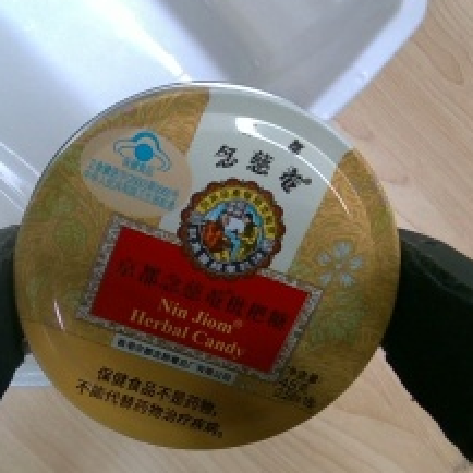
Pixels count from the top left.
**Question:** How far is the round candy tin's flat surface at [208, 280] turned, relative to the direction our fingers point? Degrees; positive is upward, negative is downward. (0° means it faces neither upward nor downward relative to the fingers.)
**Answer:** 3

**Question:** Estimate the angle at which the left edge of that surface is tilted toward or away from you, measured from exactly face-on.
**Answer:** toward by 8 degrees

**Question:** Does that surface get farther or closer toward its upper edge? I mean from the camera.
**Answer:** closer

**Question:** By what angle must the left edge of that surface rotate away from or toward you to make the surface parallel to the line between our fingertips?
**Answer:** turn it away from me by 2 degrees

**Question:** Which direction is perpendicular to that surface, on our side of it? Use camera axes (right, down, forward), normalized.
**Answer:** [0.18, 0.28, -0.94]

